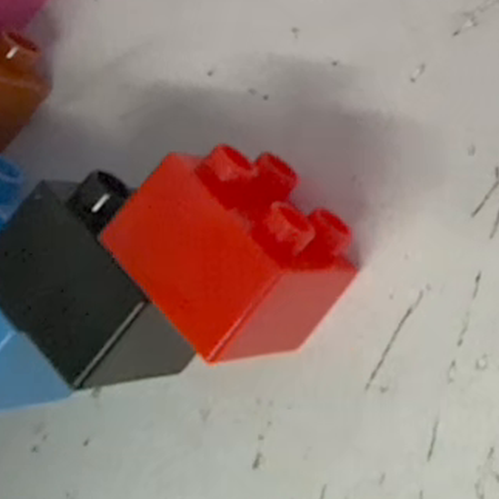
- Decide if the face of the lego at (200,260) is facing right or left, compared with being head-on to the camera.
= left
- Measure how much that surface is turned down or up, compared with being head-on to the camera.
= 0°
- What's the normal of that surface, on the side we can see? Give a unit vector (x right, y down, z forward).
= x=-0.50, y=0.00, z=-0.87
